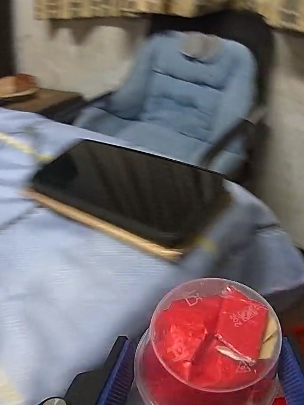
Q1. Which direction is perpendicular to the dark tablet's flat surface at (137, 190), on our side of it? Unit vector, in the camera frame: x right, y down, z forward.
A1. x=-0.14, y=-0.75, z=-0.64

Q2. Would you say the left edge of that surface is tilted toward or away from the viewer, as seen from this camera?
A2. Away

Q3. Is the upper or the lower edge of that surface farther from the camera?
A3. Upper

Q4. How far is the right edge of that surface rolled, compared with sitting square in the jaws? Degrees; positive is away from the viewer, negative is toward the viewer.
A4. -2

